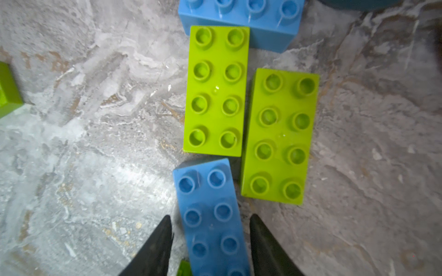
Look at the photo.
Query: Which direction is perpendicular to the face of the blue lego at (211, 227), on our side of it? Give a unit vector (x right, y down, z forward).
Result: x=0.00, y=-0.01, z=-1.00
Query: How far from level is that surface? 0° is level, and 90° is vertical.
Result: 3 deg
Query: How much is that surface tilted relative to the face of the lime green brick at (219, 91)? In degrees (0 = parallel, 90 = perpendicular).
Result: 2 deg
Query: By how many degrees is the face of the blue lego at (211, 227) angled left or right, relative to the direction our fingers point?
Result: 5 deg left
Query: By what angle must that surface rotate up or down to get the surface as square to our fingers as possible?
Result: Turn it 29 deg down
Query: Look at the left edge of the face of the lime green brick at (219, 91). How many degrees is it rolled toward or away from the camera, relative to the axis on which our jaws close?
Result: 5 deg away
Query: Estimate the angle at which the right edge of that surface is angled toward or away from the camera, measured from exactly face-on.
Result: 1 deg toward
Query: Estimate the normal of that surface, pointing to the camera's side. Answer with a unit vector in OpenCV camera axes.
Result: x=0.00, y=0.03, z=-1.00
